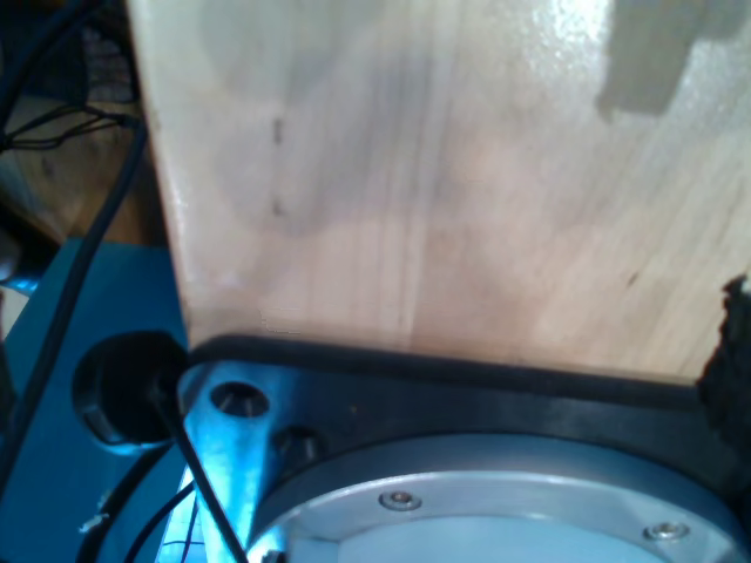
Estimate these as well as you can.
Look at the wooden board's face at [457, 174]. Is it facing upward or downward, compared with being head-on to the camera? down
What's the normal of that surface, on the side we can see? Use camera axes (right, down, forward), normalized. (-0.08, 0.69, -0.72)
